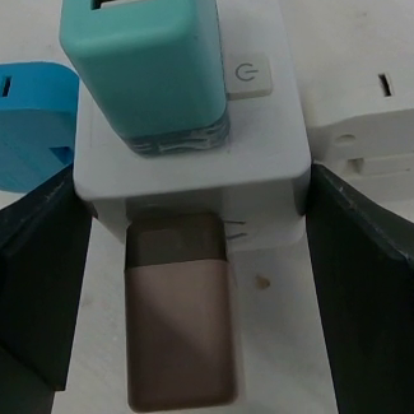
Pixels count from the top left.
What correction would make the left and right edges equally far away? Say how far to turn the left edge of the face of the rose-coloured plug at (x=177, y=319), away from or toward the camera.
turn it 7° toward the camera
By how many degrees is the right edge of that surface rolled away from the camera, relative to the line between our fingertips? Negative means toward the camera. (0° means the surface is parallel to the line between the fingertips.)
-5
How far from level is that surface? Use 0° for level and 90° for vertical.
15°
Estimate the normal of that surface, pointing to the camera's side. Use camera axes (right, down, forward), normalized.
[-0.08, -0.25, -0.97]
